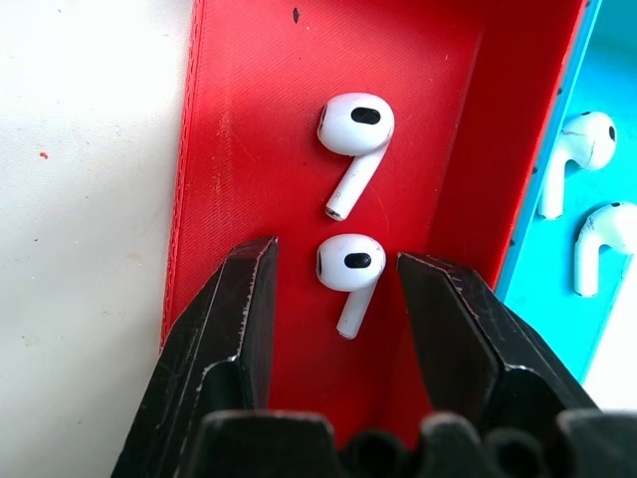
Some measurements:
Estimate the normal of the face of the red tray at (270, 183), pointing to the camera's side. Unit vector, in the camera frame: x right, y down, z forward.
(0.19, 0.25, -0.95)

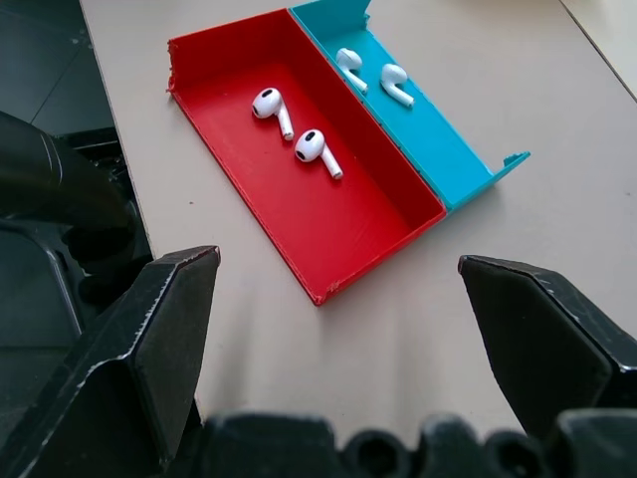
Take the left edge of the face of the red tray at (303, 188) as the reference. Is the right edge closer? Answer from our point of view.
no

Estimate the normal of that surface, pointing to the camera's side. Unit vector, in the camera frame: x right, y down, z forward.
(0.20, -0.38, -0.90)

